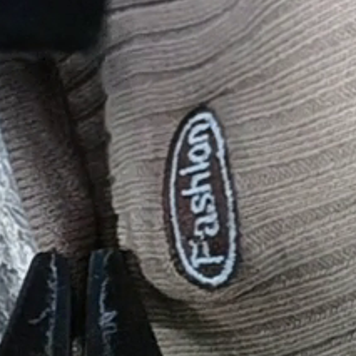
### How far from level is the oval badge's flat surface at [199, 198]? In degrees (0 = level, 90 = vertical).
9 degrees

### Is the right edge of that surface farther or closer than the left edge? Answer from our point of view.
Closer

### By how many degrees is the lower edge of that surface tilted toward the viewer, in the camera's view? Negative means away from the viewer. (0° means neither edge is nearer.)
0

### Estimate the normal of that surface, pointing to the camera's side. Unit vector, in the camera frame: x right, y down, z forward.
(-0.62, -0.03, -0.79)

